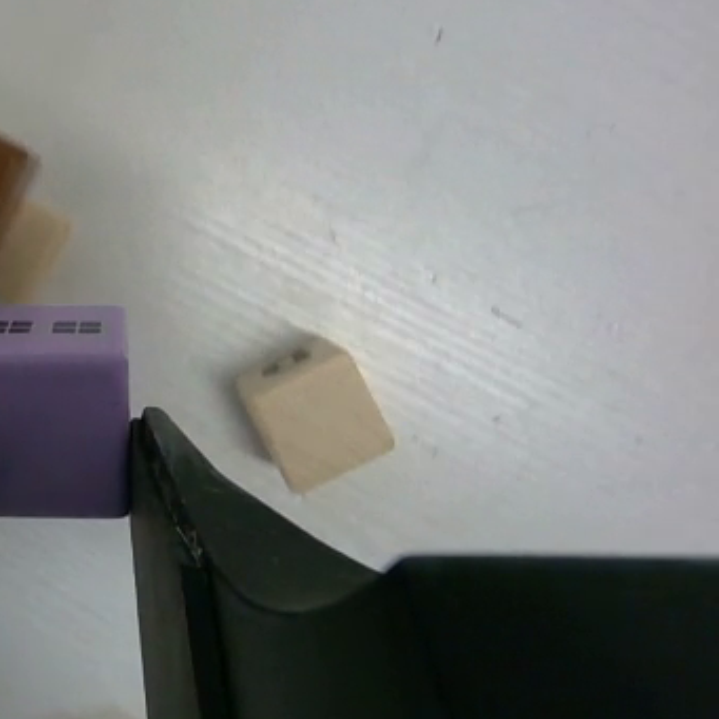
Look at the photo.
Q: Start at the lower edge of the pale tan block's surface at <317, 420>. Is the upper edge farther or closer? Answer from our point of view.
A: Closer
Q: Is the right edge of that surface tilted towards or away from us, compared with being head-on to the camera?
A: Away
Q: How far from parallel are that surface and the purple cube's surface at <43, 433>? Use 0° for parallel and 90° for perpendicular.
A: 9 deg
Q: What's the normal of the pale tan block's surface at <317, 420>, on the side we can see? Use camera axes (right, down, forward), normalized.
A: x=0.24, y=0.14, z=-0.96
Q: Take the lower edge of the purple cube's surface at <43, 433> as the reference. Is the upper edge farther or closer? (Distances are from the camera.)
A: Closer
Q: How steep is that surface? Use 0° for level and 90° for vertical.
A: 9 deg
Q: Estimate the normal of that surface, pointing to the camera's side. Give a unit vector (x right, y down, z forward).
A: x=0.28, y=0.29, z=-0.92
